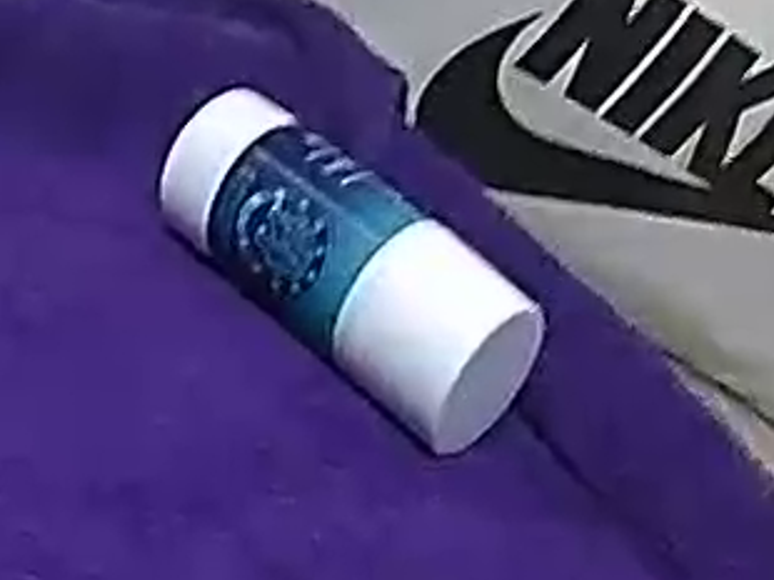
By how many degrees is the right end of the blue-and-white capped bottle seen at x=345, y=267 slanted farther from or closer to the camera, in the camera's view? 26° closer to the camera
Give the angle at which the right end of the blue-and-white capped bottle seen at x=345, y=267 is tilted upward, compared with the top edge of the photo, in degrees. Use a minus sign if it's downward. -40
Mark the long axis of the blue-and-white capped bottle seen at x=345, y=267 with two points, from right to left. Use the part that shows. x=507, y=412 and x=174, y=134
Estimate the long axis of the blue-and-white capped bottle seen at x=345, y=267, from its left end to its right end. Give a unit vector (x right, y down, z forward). (0.72, 0.56, -0.40)
